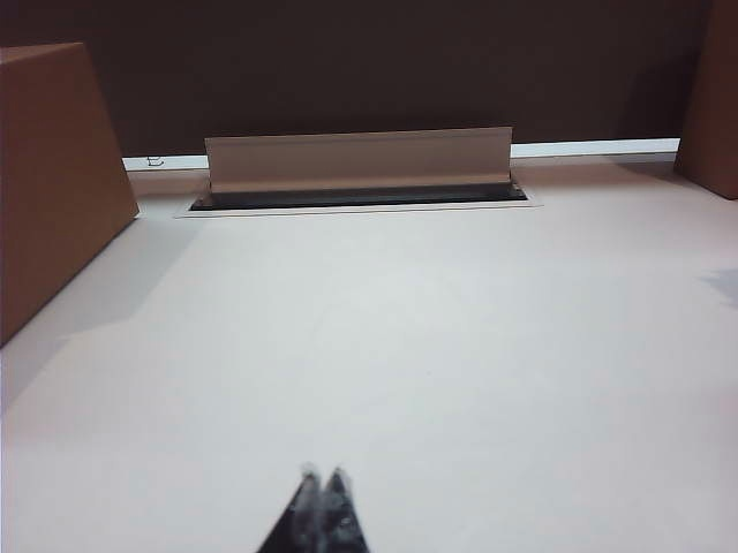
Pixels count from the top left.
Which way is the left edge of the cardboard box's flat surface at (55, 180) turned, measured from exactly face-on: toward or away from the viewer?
Toward the viewer.
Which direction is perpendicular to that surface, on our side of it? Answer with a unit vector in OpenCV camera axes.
x=1.00, y=-0.03, z=-0.08
